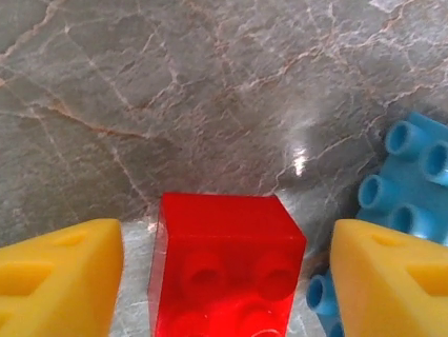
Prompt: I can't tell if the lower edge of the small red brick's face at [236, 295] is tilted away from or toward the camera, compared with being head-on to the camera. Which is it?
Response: Away from the camera

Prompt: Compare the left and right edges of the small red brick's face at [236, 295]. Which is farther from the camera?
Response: The right edge

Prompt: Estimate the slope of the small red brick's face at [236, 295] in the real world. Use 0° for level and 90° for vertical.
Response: 3°

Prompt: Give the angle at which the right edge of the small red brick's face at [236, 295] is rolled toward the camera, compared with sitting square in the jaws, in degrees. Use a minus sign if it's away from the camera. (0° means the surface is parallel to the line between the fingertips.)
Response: -13

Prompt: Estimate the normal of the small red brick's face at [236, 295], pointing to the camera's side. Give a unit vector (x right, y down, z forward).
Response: (0.22, 0.37, -0.90)

